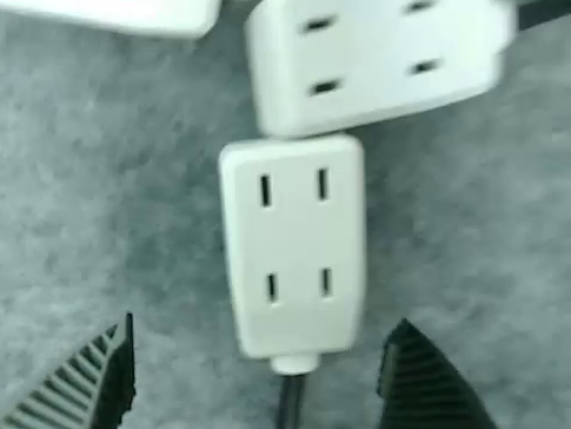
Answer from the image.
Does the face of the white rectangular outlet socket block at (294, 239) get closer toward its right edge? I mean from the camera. No.
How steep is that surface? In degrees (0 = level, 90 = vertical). 3 deg.
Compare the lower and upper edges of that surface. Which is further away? Lower.
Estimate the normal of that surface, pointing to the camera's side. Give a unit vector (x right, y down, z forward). x=0.14, y=0.15, z=-0.98
